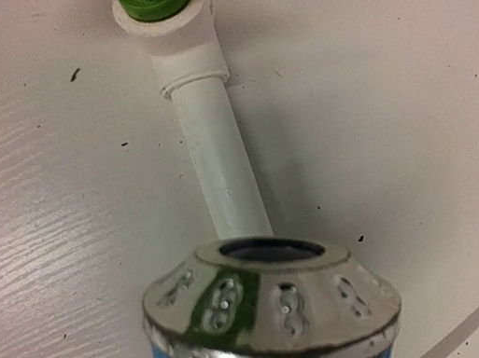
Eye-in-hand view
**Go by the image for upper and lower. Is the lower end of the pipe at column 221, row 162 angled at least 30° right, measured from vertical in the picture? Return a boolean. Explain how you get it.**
Ends: lower column 247, row 242; upper column 196, row 80
Result: False

